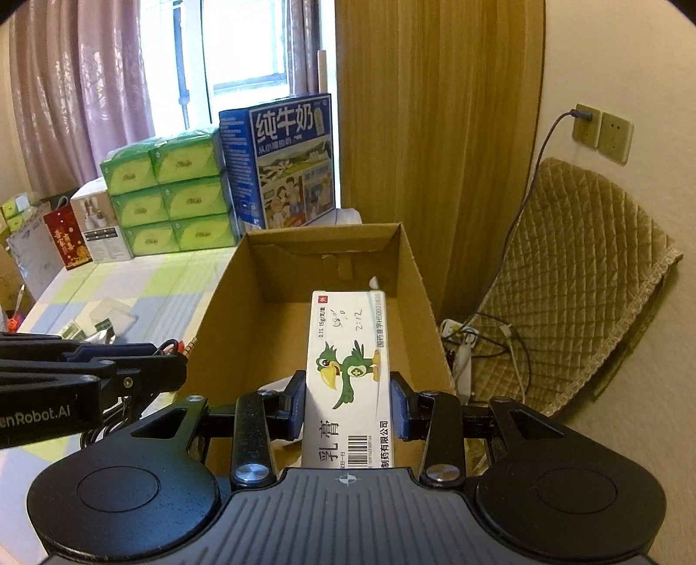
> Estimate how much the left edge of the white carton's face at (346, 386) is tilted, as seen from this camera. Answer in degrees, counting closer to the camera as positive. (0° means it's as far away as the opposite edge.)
-1
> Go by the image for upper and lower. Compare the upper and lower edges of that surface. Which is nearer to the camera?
Lower
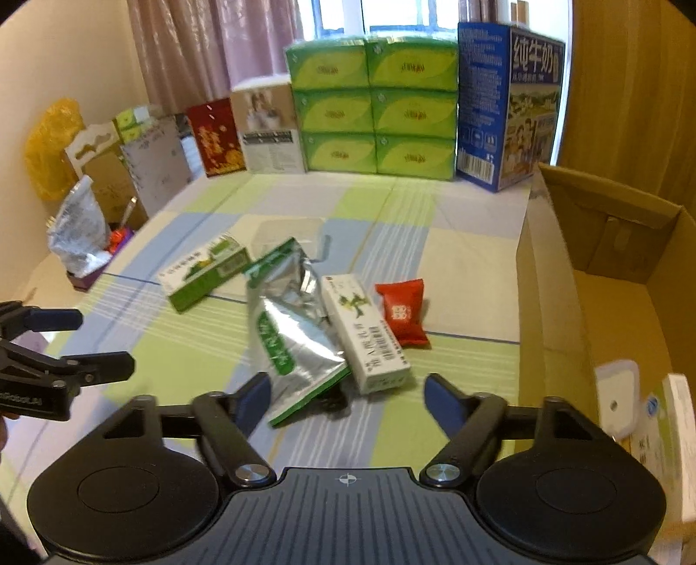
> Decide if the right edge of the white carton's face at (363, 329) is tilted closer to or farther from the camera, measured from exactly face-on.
Farther
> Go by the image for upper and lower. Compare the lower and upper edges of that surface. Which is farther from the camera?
Upper
